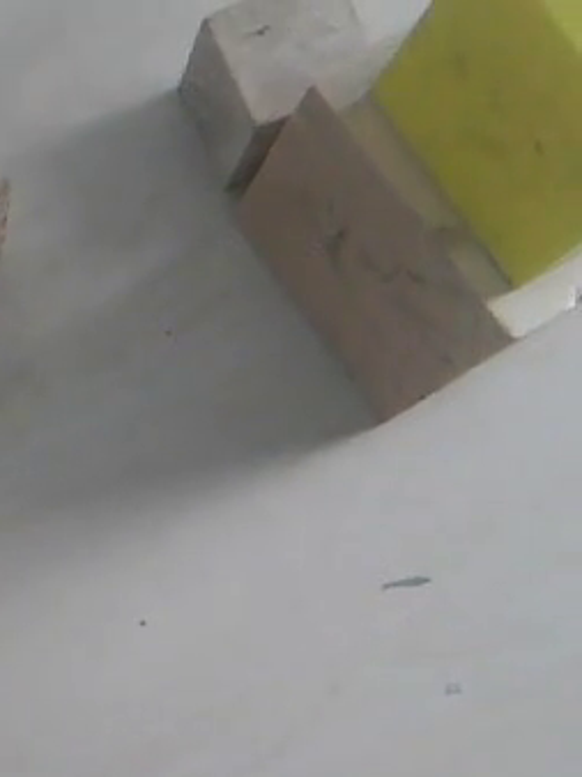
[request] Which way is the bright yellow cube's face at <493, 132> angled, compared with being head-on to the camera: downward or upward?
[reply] Down
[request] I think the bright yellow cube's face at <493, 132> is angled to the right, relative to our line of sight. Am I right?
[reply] No
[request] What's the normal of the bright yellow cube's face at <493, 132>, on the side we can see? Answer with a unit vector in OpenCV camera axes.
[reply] [-0.77, 0.51, -0.38]
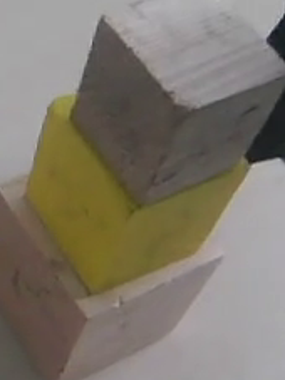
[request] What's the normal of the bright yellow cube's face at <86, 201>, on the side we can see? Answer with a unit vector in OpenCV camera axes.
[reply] [-0.78, 0.29, -0.55]
